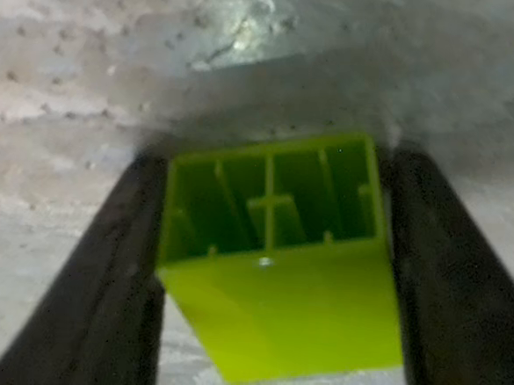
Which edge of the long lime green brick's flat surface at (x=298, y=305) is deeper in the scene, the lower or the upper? lower
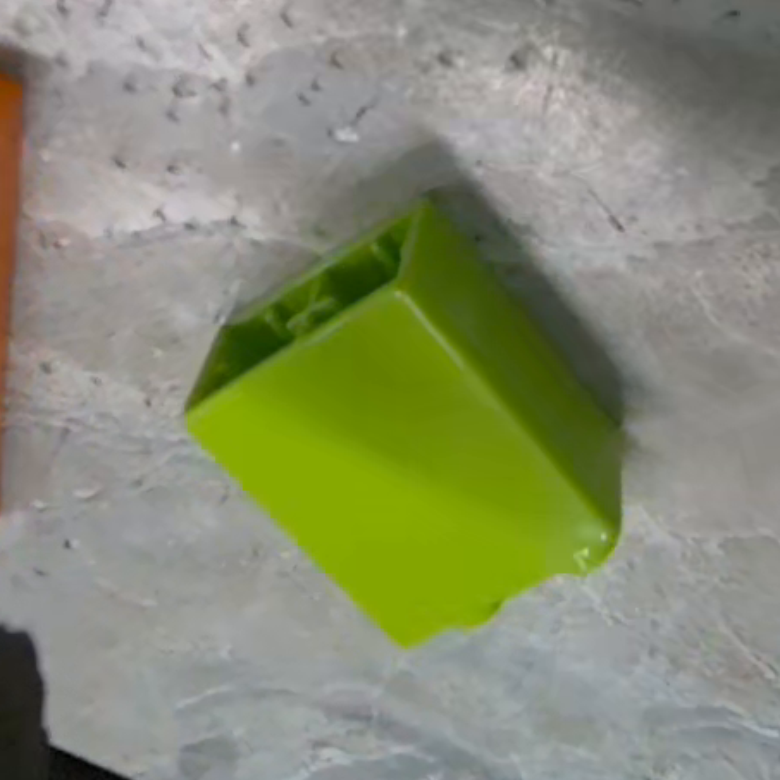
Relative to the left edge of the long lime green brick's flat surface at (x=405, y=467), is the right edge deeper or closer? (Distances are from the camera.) closer
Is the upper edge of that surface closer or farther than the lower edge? closer
